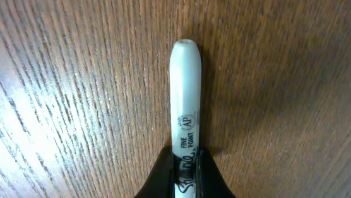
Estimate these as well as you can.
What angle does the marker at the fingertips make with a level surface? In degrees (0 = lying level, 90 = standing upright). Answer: 7 degrees
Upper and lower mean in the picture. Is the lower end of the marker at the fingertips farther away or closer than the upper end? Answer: Farther away
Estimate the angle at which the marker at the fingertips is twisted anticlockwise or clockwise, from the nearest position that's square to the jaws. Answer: 1 degree anticlockwise
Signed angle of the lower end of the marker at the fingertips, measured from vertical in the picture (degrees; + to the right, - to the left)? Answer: 0
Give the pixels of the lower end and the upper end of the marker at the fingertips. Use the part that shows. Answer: (186,197) and (185,39)
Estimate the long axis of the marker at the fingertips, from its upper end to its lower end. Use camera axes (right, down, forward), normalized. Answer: [0.03, 0.90, 0.44]
